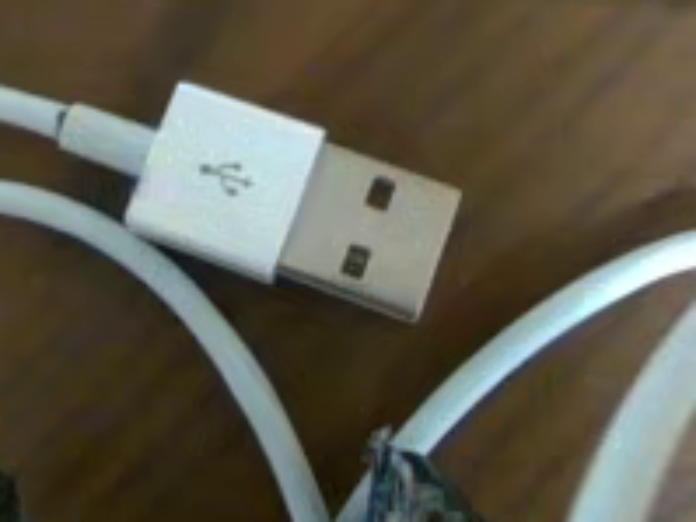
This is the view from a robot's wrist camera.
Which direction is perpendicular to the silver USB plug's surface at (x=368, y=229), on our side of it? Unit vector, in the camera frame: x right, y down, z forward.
x=0.05, y=-0.02, z=-1.00
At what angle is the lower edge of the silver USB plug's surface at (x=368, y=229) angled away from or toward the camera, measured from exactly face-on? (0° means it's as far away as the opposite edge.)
3° toward
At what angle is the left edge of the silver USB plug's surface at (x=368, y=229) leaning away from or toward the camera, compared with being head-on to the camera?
4° toward
